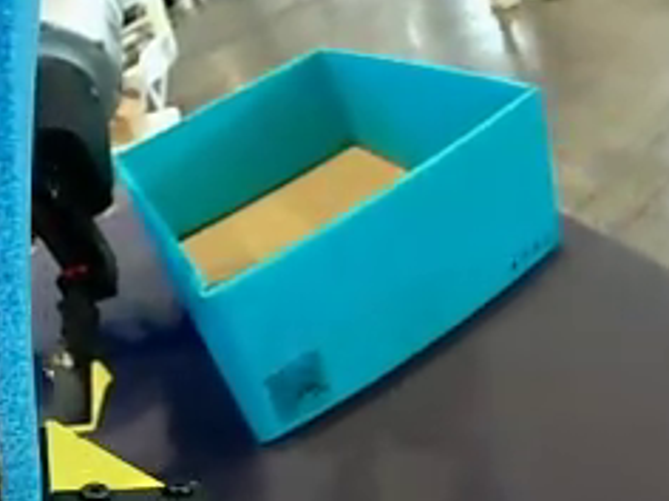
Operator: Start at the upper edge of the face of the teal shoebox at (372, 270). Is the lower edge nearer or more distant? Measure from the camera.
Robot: more distant
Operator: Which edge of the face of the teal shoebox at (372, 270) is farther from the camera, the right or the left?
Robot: right
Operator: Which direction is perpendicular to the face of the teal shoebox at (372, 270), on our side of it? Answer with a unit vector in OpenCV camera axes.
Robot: [0.49, 0.37, -0.79]
